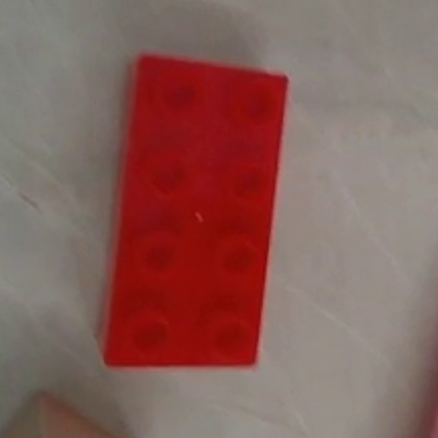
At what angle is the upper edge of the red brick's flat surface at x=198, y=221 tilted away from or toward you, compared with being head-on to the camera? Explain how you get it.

Normal (right, down, forward): x=0.23, y=0.13, z=-0.96
Result: Toward me by 8 degrees.

